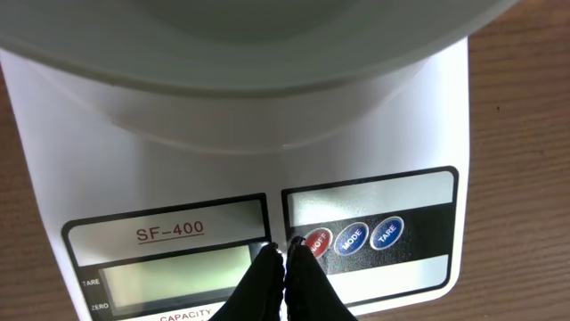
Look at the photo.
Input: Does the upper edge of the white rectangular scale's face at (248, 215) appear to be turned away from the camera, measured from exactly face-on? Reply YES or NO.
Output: NO
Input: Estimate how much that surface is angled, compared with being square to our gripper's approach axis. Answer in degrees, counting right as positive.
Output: 9
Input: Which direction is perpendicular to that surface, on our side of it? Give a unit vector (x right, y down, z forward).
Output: (0.14, 0.23, -0.96)
